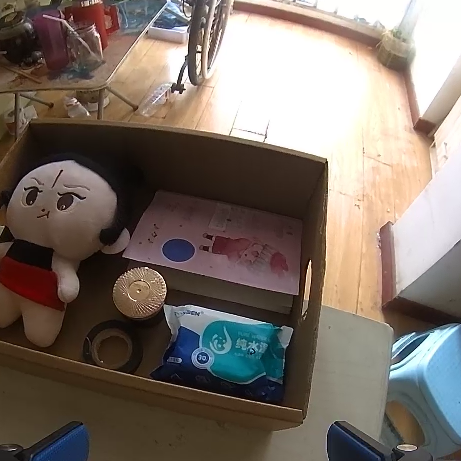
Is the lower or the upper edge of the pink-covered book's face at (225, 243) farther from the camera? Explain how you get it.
Normal (right, down, forward): [0.16, -0.73, -0.66]
Result: the upper edge
